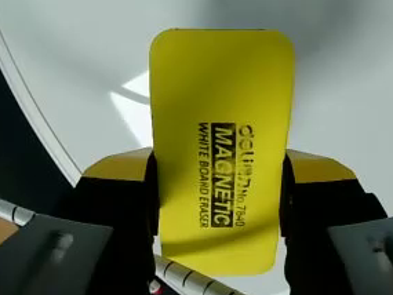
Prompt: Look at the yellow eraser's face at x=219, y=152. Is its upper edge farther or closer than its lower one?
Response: Closer.

